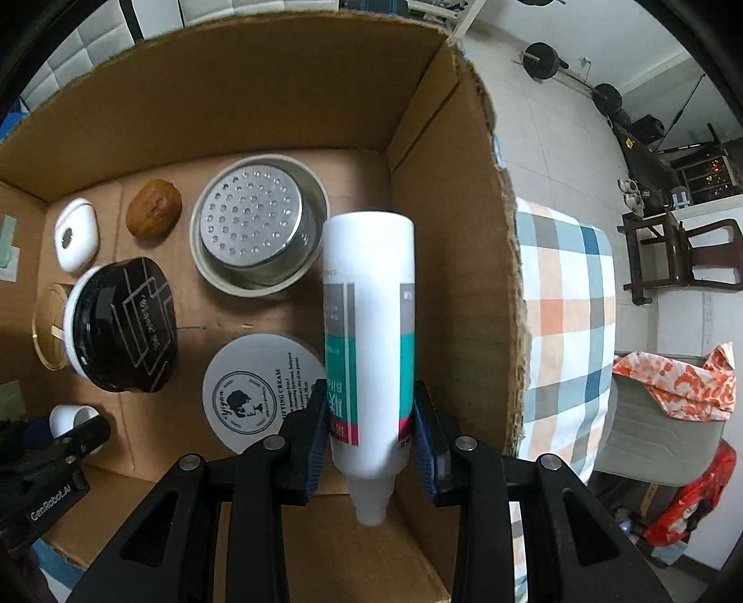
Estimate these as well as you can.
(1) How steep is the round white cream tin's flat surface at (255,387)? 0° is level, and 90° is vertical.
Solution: 1 degree
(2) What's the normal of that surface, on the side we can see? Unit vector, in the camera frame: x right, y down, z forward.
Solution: [0.18, -0.05, -0.98]
